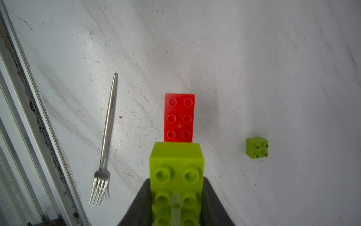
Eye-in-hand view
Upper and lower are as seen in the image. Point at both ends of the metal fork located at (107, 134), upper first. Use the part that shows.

(116, 72) and (97, 206)

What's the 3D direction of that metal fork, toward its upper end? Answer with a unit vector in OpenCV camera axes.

[0.23, -0.96, -0.14]

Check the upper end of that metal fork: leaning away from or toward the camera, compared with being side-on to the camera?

Toward the camera

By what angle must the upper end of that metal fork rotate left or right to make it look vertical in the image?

Turn it left by 8°

